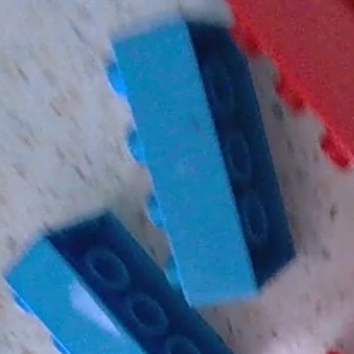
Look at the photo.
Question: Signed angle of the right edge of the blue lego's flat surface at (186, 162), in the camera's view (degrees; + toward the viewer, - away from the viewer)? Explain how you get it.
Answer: Normal (right, down, forward): x=-0.44, y=0.15, z=-0.89
Result: 25

